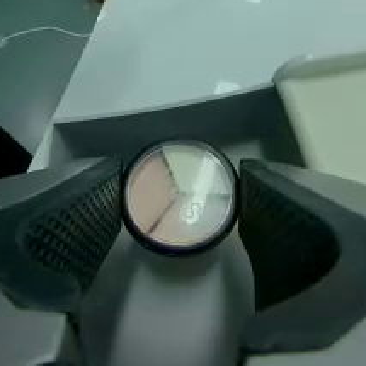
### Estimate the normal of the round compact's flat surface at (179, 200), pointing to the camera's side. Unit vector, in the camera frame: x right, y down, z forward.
[0.03, -0.07, -1.00]

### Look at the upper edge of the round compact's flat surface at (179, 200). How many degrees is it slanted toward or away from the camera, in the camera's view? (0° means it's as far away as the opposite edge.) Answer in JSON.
{"direction": "none", "degrees": 0}

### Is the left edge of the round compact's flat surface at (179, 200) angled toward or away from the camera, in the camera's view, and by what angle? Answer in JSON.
{"direction": "toward", "degrees": 1}

